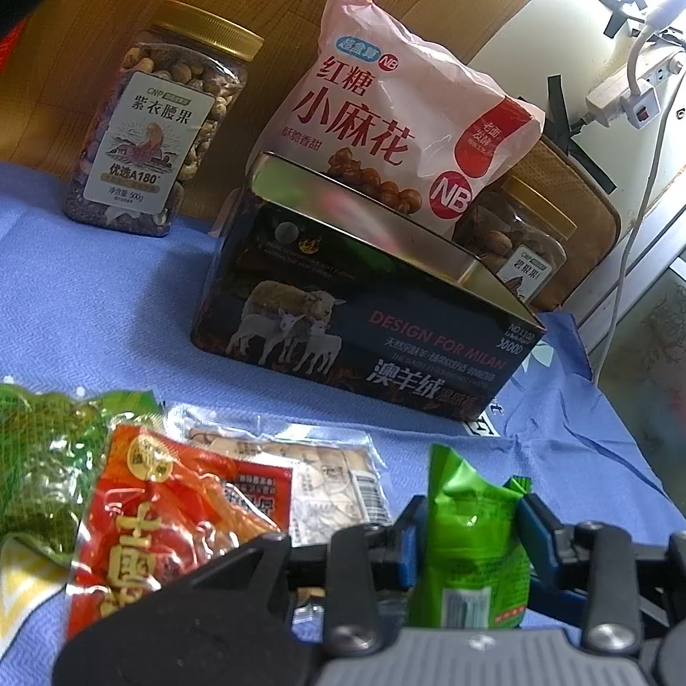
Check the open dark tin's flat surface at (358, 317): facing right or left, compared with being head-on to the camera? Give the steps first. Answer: Normal (right, down, forward): x=0.16, y=0.55, z=-0.82
Result: Right
